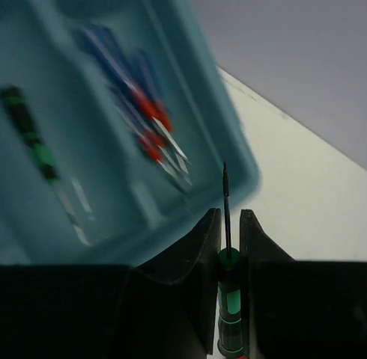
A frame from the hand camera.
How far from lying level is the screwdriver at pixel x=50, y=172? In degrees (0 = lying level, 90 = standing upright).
1°
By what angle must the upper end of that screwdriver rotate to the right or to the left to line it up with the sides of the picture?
turn it to the right by 27°
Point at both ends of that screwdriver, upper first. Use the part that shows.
x=6, y=87 and x=87, y=246
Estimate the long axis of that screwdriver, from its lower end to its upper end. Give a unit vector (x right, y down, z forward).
[-0.36, -0.92, -0.15]
